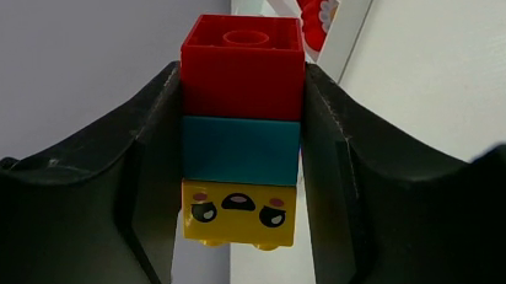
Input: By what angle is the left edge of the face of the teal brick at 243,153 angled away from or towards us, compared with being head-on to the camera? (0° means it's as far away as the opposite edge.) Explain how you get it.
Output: Normal (right, down, forward): [-0.01, 0.46, -0.89]
Result: 2° away
